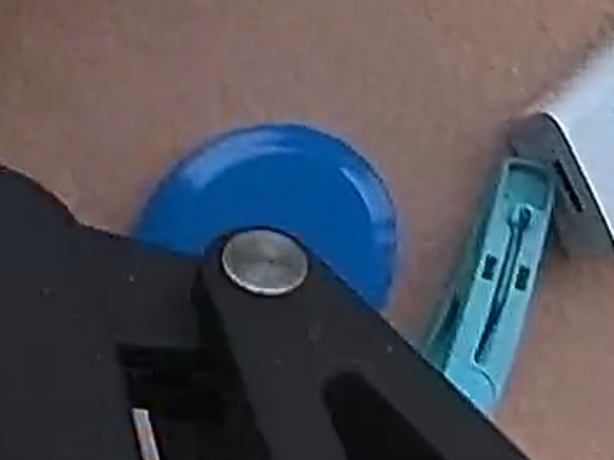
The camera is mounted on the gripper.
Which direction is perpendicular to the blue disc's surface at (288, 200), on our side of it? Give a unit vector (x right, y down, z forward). [0.27, 0.01, -0.96]
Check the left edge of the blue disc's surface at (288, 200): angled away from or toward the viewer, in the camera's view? Toward.
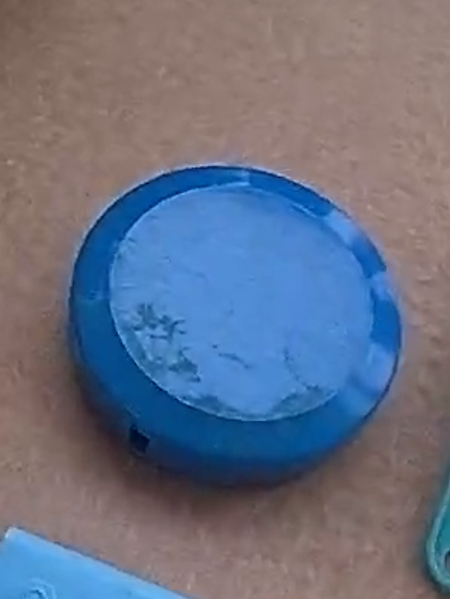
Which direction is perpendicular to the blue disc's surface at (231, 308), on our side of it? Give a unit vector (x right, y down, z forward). [0.17, -0.45, -0.87]
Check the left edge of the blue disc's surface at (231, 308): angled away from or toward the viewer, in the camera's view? Toward.
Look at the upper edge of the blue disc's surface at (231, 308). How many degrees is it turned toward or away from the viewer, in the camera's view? 27 deg away.
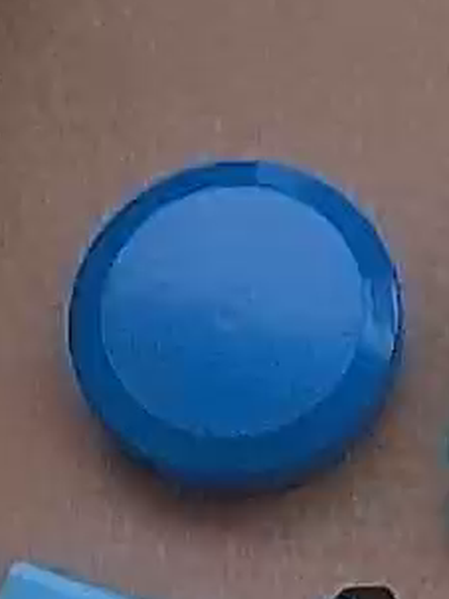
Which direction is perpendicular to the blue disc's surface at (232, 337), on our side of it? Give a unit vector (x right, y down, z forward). [-0.12, -0.32, -0.94]
